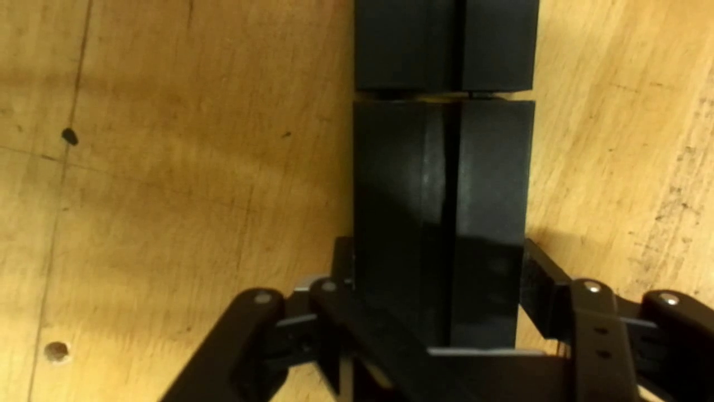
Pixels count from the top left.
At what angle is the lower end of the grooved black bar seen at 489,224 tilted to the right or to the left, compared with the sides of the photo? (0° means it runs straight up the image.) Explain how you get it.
Ends: lower 478,350; upper 501,99
Result: 5 degrees left

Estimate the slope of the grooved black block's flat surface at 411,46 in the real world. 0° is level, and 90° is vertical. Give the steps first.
Normal (right, down, forward): (-0.02, 0.18, -0.98)
Up: (0.04, 0.18, -0.98)
Result: 3 degrees

